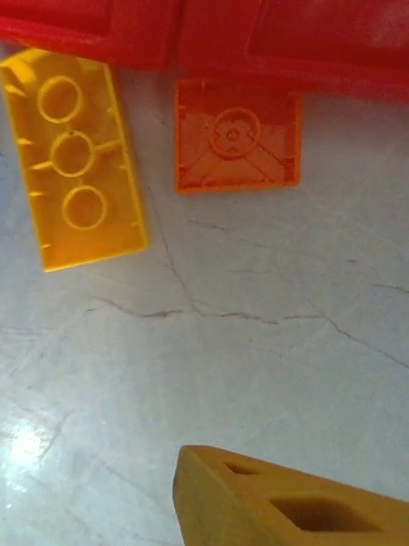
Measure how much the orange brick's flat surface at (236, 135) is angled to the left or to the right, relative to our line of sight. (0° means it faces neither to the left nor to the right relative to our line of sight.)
to the left by 1 degree

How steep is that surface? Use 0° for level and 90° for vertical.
9 degrees

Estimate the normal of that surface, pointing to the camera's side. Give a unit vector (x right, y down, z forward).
[-0.07, 0.24, -0.97]

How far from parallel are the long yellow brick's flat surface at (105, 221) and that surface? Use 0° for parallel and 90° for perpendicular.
12 degrees

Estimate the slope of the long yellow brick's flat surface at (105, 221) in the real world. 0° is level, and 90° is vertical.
5 degrees

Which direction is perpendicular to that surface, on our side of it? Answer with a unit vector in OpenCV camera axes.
[-0.04, 0.03, -1.00]

